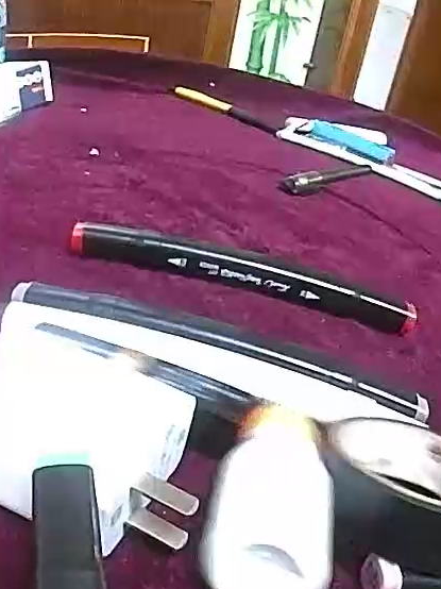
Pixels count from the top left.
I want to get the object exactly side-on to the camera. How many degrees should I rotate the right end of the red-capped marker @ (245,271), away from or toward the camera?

turn it toward the camera by 5°

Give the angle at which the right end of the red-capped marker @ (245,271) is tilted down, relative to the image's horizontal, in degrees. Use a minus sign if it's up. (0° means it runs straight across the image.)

15

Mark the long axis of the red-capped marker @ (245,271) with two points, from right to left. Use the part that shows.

(414,326) and (70,237)

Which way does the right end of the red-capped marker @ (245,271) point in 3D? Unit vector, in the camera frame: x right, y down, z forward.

[0.97, 0.23, 0.05]

